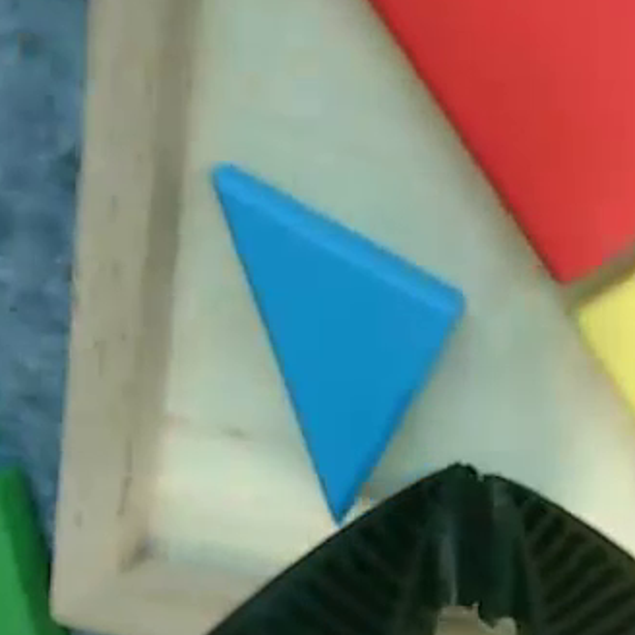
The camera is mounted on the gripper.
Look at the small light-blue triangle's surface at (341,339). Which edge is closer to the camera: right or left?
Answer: right
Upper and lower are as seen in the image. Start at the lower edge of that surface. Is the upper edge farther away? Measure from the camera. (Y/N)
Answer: N
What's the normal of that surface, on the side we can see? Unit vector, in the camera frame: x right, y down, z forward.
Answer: x=-0.30, y=0.20, z=-0.93
